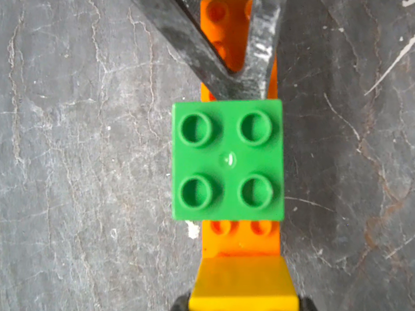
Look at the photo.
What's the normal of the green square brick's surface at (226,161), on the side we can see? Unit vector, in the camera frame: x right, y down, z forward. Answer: (-0.11, 0.05, -0.99)
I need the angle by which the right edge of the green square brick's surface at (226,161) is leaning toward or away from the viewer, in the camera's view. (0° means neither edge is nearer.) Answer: toward by 3 degrees
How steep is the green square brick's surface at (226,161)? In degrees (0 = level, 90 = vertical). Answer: 6 degrees
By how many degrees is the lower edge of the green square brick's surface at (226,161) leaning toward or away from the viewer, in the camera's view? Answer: away by 4 degrees
